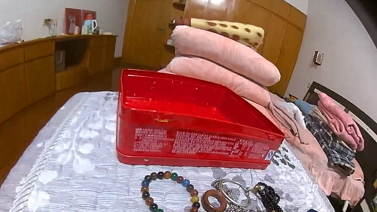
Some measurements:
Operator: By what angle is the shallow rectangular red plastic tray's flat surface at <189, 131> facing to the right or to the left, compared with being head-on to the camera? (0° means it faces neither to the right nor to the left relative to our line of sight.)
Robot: Right by 21°
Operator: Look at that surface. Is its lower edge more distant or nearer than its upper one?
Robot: More distant
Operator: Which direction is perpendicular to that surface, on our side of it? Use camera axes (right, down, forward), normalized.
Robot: (0.31, 0.38, -0.87)
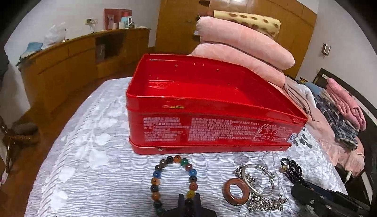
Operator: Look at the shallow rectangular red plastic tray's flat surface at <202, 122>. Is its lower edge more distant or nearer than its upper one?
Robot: More distant
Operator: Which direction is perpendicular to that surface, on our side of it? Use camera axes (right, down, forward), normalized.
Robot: (0.18, 0.51, -0.84)
